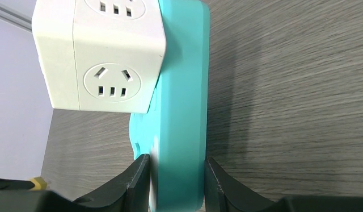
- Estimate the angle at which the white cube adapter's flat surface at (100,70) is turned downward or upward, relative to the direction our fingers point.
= down by 5°
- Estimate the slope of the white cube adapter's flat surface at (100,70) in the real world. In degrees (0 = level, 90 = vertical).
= 86°
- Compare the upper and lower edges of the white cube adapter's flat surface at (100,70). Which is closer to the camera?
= upper
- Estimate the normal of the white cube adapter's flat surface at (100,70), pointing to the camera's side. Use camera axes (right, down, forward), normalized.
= [0.21, 0.71, -0.67]
